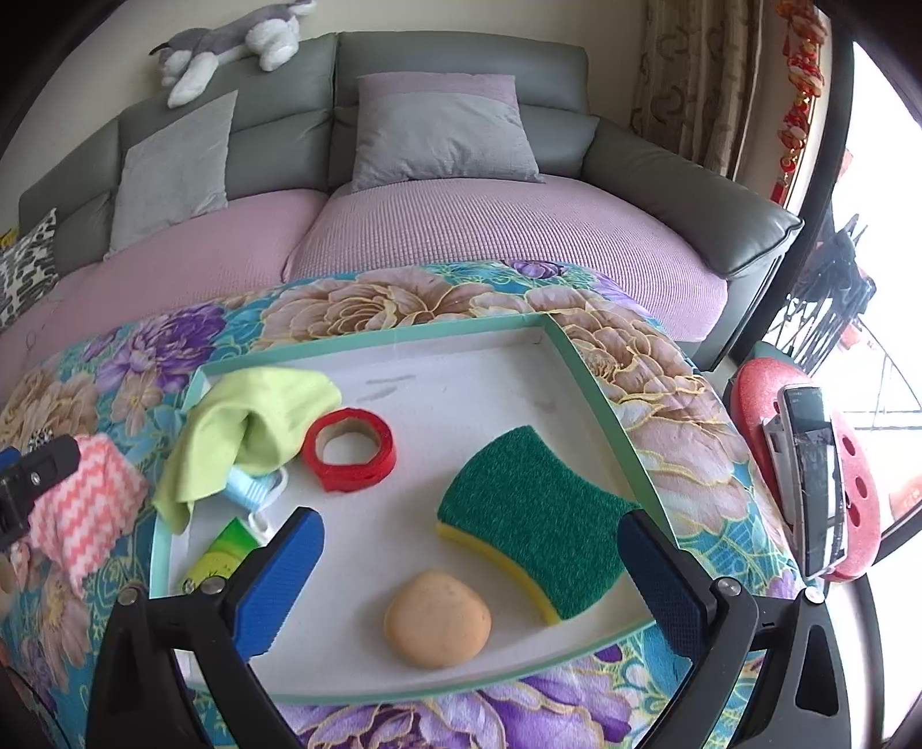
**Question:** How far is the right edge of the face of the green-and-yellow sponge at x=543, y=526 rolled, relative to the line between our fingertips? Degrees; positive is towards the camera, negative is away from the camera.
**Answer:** -2

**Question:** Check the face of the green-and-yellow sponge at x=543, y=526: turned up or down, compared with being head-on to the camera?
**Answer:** up

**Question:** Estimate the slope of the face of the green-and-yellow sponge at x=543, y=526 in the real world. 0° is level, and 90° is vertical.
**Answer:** 2°

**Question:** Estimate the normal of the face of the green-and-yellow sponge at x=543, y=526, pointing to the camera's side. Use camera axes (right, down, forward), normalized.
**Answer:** x=0.02, y=-0.68, z=-0.73

